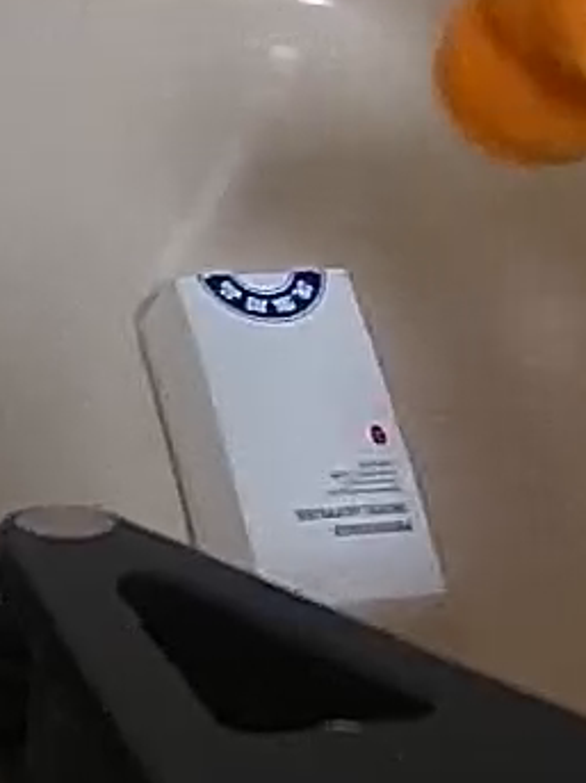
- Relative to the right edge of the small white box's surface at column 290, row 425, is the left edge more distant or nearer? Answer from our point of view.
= nearer
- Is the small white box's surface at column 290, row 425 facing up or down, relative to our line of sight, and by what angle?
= up by 35 deg
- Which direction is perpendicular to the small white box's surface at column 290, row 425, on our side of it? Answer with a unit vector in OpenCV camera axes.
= (0.29, -0.56, -0.77)
